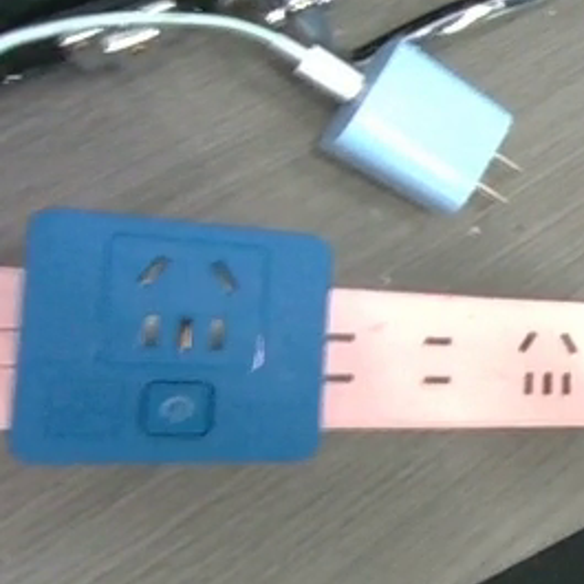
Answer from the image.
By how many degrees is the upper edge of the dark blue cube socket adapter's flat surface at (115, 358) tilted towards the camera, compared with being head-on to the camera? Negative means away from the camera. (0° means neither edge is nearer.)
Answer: -3
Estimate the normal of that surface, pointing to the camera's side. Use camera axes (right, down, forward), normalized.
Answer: x=0.01, y=-0.10, z=-0.99
